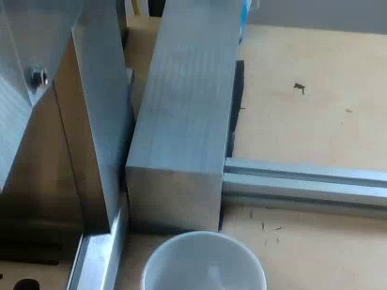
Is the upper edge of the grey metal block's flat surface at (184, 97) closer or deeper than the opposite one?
Deeper
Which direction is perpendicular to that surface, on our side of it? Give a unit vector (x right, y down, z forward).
(0.02, -0.68, -0.73)
